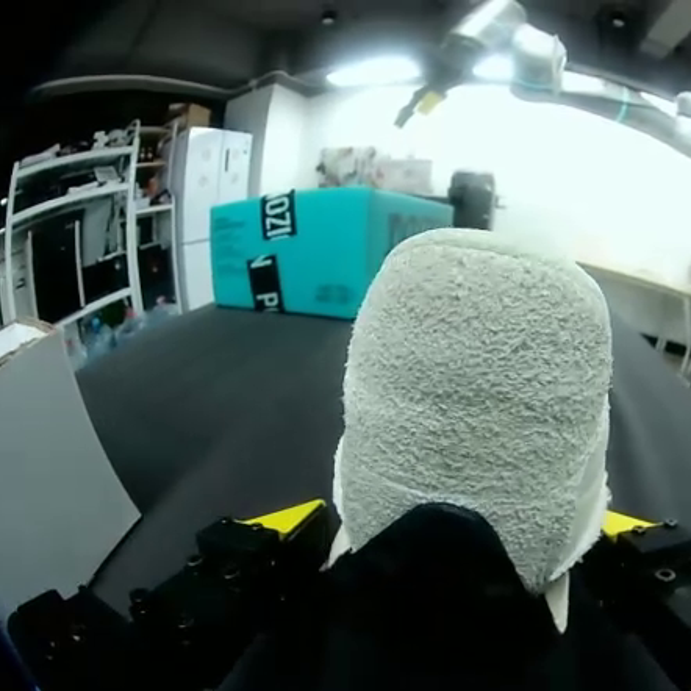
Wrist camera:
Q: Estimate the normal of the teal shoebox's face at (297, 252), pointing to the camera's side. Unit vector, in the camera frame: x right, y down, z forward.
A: [-0.48, 0.35, -0.81]
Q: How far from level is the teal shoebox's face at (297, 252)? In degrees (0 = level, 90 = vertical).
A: 89°.
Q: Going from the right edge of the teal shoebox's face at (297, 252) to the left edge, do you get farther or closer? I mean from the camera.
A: Farther.
